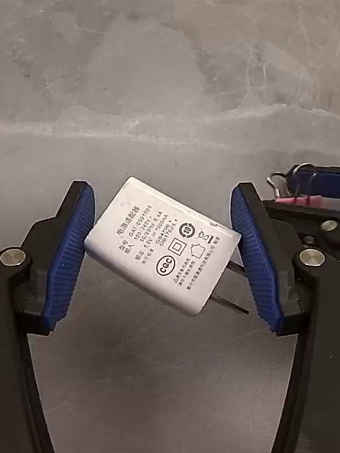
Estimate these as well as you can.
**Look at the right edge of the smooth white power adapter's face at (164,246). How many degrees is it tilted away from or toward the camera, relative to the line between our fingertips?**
2 deg away from the camera

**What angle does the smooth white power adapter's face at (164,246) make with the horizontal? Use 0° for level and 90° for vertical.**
7 deg

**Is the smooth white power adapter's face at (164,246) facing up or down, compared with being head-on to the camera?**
Up

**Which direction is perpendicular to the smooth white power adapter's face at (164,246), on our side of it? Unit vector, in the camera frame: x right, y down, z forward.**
x=0.08, y=-0.29, z=-0.95

